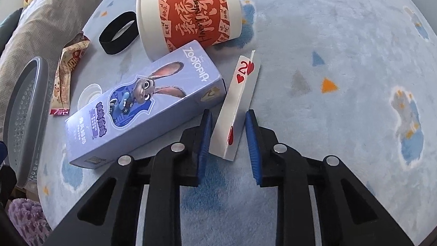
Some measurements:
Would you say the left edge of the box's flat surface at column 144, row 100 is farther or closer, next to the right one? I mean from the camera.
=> farther
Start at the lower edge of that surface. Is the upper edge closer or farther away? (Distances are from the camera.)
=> farther away
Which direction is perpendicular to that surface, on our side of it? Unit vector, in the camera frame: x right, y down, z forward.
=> [-0.16, -0.26, -0.95]
